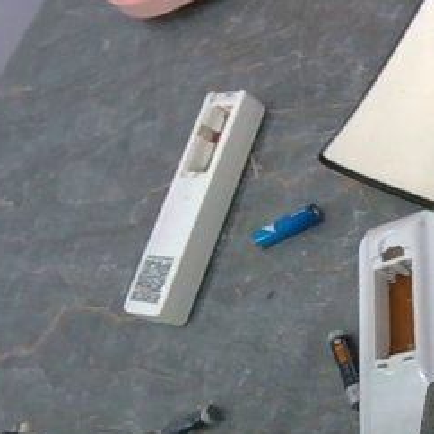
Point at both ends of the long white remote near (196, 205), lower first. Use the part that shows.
(151, 320) and (242, 91)
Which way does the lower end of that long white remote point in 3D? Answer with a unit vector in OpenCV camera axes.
(-0.34, 0.89, -0.30)
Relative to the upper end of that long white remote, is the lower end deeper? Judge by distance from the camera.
No.
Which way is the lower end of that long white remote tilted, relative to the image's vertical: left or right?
Left.
